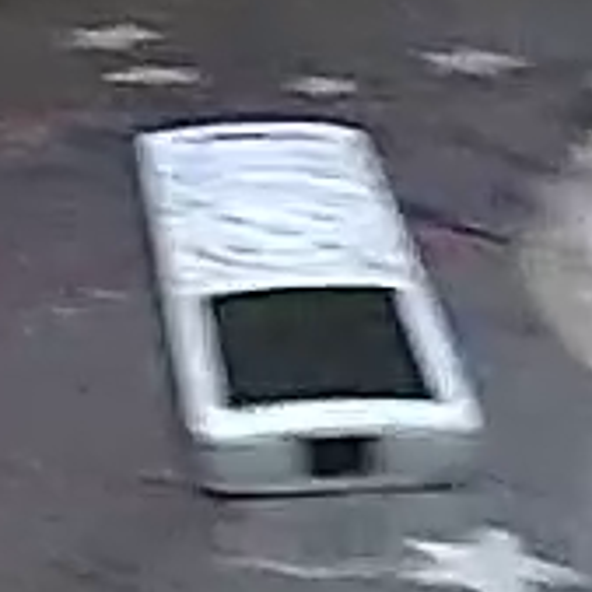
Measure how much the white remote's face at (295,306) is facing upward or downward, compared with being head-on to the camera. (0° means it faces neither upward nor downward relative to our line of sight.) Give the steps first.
Normal (right, down, forward): x=0.00, y=-0.92, z=-0.38
Result: 67° up

